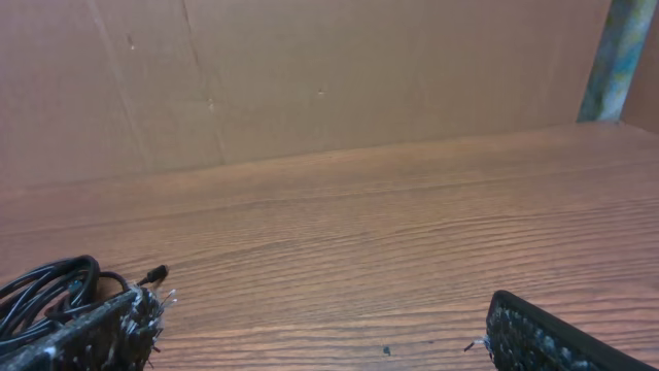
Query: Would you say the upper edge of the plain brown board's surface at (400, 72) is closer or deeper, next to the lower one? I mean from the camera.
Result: Closer
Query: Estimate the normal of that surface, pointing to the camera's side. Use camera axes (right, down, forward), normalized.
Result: (0.05, 0.48, -0.88)
